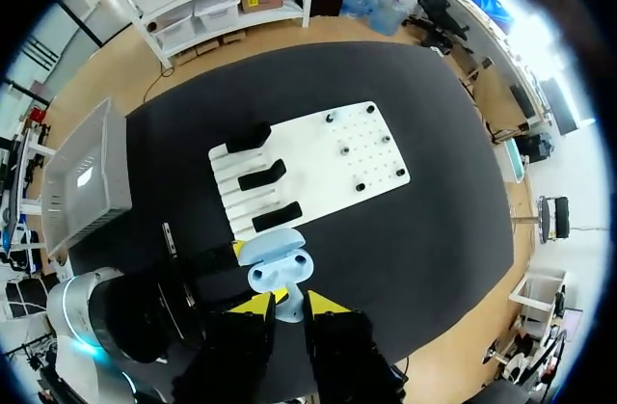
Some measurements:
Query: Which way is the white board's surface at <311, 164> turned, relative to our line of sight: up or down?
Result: up
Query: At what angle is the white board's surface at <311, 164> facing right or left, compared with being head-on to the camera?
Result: 8 degrees right
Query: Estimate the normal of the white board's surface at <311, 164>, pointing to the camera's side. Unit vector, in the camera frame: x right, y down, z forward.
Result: (0.11, -0.11, -0.99)
